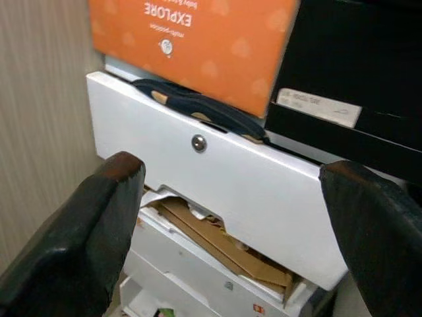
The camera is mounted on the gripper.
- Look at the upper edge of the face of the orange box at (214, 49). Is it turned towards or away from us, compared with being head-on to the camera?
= Towards.
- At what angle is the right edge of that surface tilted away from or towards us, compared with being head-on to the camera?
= Towards by 30°.
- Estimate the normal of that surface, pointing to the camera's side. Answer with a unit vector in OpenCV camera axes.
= [-0.51, 0.50, -0.70]
